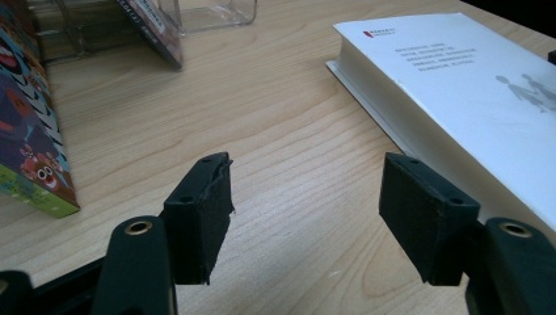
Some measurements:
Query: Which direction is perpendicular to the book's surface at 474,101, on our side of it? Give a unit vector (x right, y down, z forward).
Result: x=0.10, y=-0.65, z=-0.75
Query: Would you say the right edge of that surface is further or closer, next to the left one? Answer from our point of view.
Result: further
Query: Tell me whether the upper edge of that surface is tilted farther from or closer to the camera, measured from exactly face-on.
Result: farther
